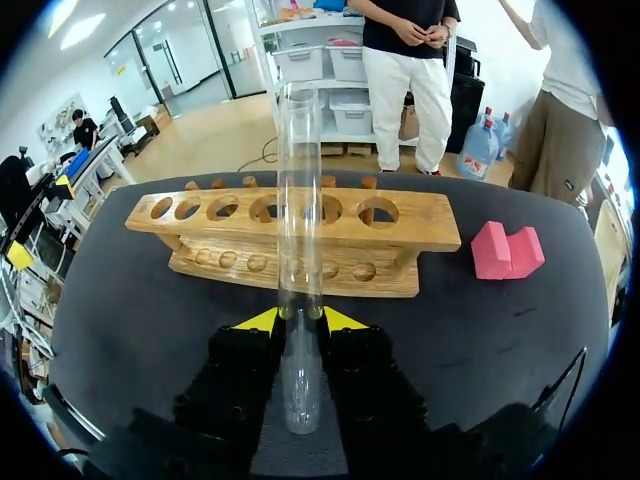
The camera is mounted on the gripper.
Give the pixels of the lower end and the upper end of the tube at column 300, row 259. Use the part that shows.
column 305, row 434 and column 300, row 82
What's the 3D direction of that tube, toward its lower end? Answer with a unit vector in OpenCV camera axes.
(0.02, 1.00, -0.07)
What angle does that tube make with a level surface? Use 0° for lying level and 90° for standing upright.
28 degrees
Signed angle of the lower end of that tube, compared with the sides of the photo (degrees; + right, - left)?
1
